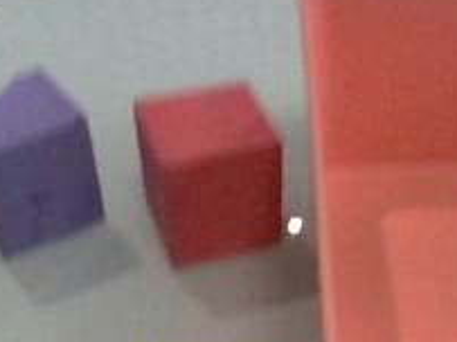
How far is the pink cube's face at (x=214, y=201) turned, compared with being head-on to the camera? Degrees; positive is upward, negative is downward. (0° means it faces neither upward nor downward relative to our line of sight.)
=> -36
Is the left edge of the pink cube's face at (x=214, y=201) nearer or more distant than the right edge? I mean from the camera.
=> Nearer
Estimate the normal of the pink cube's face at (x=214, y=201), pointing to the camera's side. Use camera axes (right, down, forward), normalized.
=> (0.27, 0.54, -0.79)
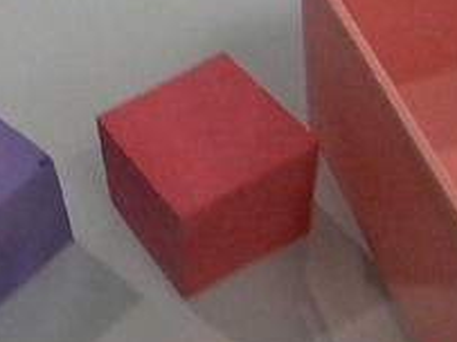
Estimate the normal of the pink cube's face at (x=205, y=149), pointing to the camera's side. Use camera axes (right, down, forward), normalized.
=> (-0.01, -0.59, -0.81)
